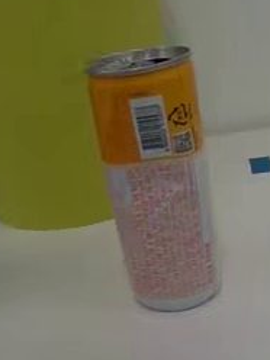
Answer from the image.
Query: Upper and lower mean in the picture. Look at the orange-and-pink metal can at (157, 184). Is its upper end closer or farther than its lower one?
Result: closer
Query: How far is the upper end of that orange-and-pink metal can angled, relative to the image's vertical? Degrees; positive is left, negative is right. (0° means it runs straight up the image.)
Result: 9
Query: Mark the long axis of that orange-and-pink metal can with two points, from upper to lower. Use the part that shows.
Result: (135, 49) and (178, 311)
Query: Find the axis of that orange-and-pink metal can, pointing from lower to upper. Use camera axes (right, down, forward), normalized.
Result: [-0.17, -0.91, -0.37]
